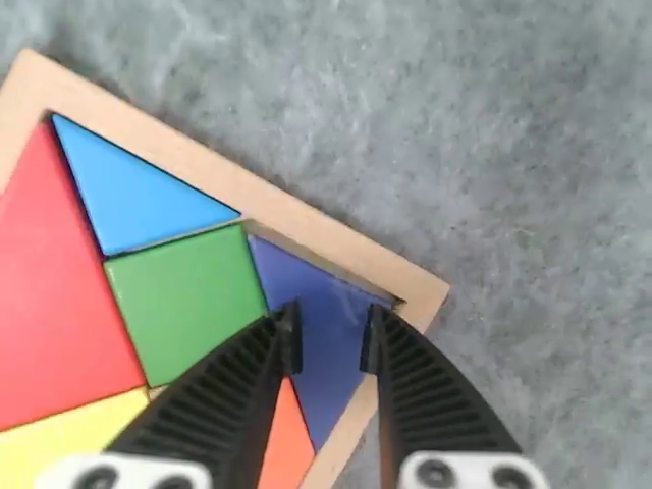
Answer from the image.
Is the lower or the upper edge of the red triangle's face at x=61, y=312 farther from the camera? lower
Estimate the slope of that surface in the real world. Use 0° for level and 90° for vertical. 1 degree
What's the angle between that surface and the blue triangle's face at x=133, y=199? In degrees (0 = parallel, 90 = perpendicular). 3 degrees
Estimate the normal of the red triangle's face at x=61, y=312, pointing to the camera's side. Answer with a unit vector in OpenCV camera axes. [0.18, 0.19, -0.97]
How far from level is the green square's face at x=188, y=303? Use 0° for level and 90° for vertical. 2 degrees
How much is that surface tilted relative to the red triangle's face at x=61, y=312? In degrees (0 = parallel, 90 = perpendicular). 1 degree
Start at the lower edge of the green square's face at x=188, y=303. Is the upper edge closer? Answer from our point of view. yep
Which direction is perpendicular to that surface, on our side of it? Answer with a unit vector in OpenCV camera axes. [0.20, 0.18, -0.96]
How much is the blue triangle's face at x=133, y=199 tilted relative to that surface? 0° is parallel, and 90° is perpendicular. 2 degrees
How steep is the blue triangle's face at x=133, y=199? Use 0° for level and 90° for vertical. 3 degrees
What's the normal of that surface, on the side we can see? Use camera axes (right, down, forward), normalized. [0.21, 0.15, -0.97]
